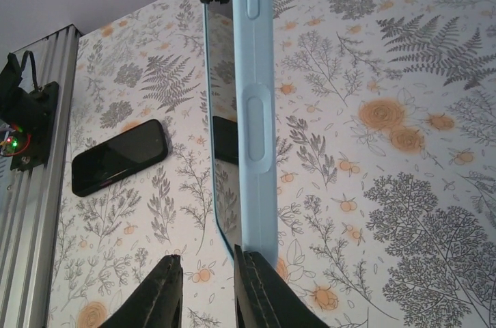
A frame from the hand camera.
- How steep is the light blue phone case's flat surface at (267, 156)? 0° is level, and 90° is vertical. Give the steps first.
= Normal (right, down, forward): [0.29, 0.10, -0.95]
Up: [-0.21, -0.50, -0.84]
Result: 46 degrees.
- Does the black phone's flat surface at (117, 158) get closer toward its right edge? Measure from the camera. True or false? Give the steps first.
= Normal (right, down, forward): [-0.20, -0.48, -0.85]
Result: True.
